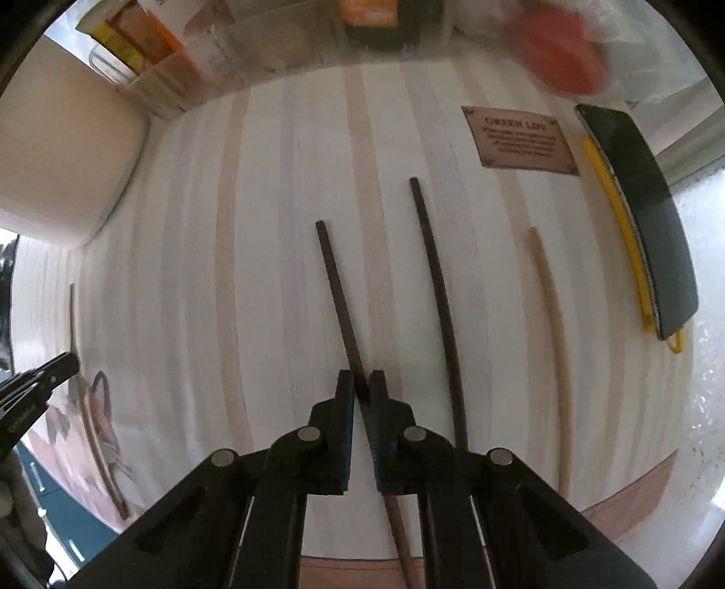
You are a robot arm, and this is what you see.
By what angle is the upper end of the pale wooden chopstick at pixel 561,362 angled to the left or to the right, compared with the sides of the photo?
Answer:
Left by 6 deg
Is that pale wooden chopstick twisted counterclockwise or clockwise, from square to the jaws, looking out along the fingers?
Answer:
CCW
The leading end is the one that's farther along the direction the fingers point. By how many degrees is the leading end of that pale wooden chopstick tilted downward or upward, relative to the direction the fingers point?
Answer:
Up by 71 deg
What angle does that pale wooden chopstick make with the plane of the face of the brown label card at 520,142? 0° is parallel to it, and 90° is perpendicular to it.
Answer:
1 deg
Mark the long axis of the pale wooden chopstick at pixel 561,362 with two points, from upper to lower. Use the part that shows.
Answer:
531,227 and 562,500
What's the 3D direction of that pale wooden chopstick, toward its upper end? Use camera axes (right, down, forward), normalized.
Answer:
x=-0.22, y=-0.97, z=0.11
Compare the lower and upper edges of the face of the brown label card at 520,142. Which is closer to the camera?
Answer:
Lower
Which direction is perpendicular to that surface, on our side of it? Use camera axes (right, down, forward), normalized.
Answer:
x=-0.09, y=-0.11, z=-0.99
